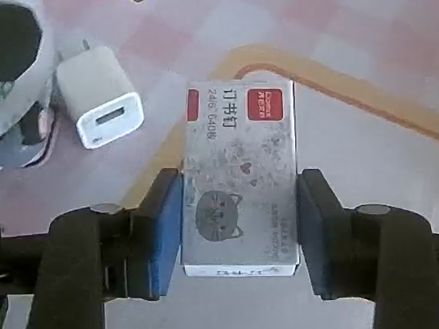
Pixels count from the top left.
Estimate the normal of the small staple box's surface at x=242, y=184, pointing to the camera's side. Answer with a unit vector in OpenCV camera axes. [-0.02, -0.33, -0.94]
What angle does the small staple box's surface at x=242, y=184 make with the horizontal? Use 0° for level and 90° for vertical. 9 deg
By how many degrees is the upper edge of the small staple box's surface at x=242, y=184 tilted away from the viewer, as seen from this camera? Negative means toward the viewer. 17
